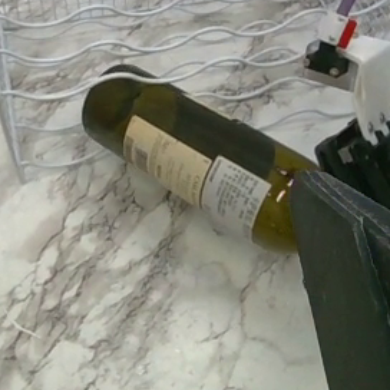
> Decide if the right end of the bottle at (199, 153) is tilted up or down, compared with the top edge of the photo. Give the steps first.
Ends: right (312, 219); left (89, 89)
Result: Down.
